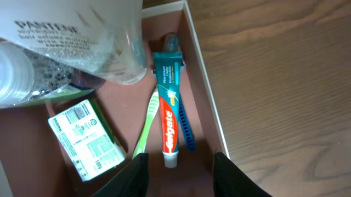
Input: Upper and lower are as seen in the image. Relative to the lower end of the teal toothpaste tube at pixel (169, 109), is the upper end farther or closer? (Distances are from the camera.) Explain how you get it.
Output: Ends: upper (168, 52); lower (170, 167)
Axis, lower to upper (right, down, forward): [-0.01, -0.98, -0.21]
Result: closer
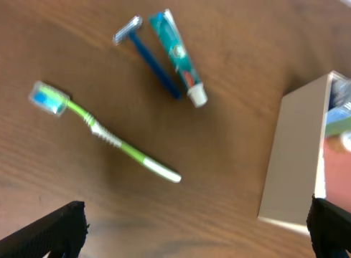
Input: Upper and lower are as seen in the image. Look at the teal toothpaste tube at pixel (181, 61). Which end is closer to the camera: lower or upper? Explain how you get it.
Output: Ends: lower (203, 104); upper (157, 13)
Axis, upper to lower (right, down, forward): [0.42, 0.89, -0.19]
Result: lower
